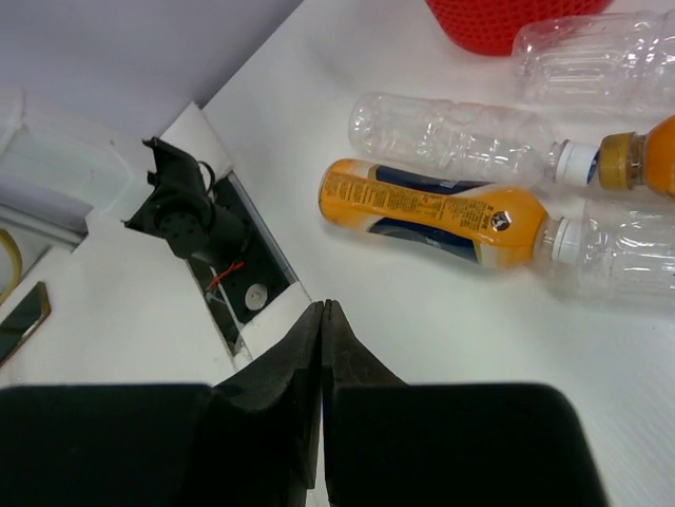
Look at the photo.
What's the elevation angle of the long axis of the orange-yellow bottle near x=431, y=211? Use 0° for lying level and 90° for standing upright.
2°.
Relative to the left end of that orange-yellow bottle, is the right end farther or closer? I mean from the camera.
Closer.
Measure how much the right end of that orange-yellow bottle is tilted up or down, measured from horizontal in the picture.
14° down.
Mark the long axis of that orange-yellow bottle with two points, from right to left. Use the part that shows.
x=551, y=242 and x=321, y=183
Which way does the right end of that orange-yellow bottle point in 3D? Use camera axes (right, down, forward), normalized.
(0.78, 0.29, -0.56)
